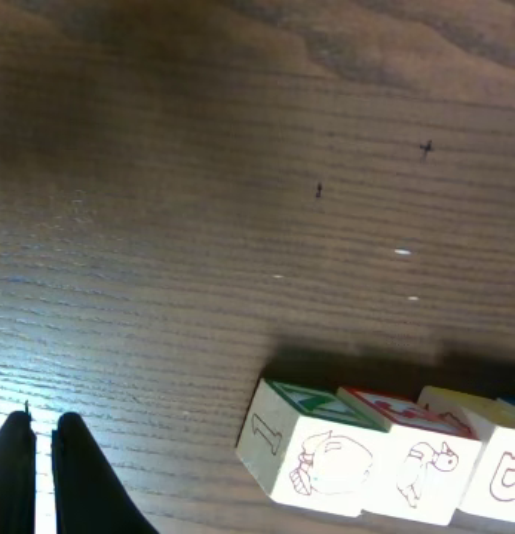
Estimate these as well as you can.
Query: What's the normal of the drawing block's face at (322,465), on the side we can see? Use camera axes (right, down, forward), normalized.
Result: [0.41, 0.17, -0.90]
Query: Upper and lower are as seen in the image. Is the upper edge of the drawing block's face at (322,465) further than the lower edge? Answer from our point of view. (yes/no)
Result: No
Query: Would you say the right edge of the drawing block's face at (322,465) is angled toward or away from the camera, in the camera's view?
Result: Away
